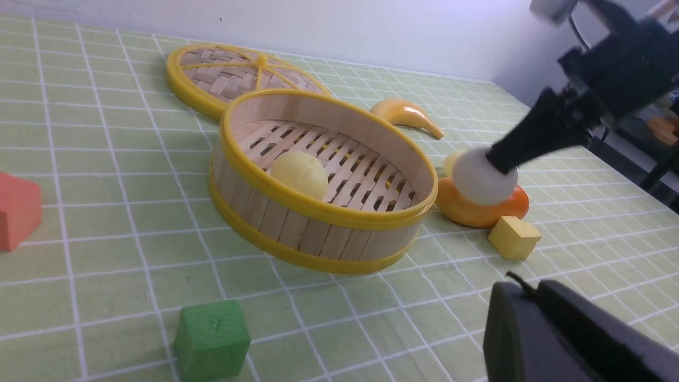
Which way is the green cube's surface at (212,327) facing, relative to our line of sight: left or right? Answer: right
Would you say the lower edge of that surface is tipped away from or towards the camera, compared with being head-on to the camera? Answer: towards the camera
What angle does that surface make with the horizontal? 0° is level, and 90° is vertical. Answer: 1°
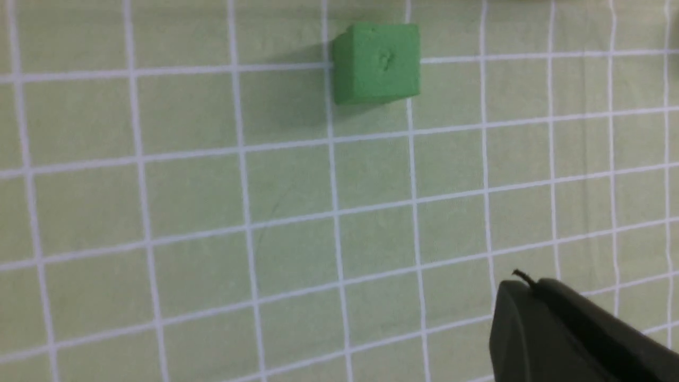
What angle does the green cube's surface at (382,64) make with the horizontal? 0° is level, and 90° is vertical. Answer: 2°
